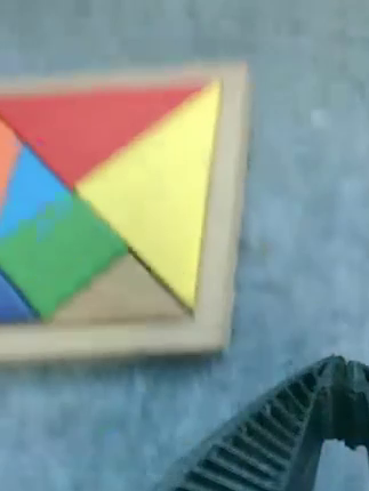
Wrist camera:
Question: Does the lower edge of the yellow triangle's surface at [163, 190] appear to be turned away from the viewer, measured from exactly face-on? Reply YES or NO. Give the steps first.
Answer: Normal (right, down, forward): [-0.34, -0.46, -0.82]
Result: NO

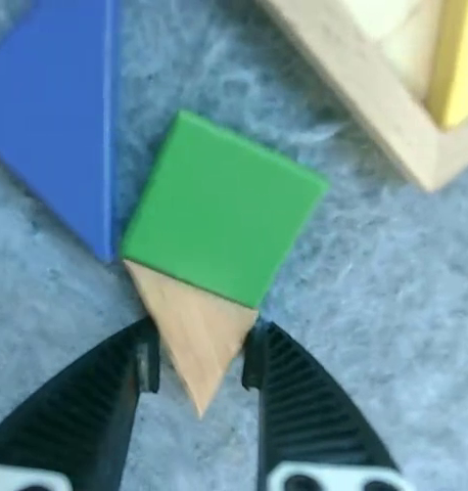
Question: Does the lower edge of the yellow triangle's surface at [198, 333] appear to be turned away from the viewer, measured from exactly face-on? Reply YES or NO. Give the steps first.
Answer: Normal (right, down, forward): [0.06, 0.40, -0.92]
Result: YES

